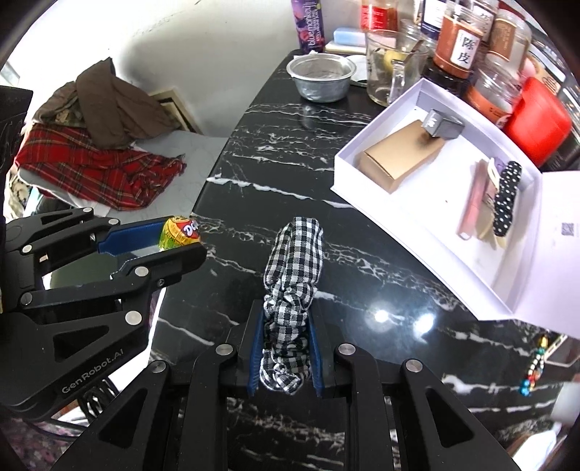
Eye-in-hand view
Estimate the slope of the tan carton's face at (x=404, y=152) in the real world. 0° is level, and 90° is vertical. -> 1°
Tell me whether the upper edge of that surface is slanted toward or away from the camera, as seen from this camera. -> away
